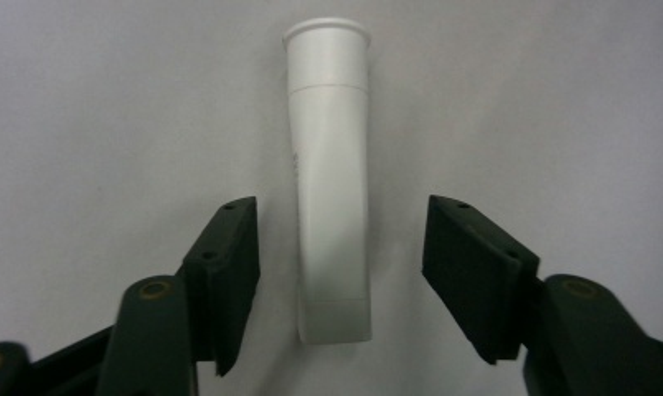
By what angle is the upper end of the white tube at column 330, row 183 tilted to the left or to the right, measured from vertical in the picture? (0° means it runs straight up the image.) Left by 2°.
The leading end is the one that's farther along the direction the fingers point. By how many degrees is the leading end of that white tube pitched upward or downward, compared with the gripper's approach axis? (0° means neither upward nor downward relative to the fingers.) Up by 71°.
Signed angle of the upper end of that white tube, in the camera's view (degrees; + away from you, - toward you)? 5
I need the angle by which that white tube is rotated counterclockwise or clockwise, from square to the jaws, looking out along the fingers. CCW by 2°.
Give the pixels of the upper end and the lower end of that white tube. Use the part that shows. column 326, row 18 and column 334, row 344
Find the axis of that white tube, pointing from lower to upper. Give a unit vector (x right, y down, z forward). (-0.03, -1.00, 0.03)
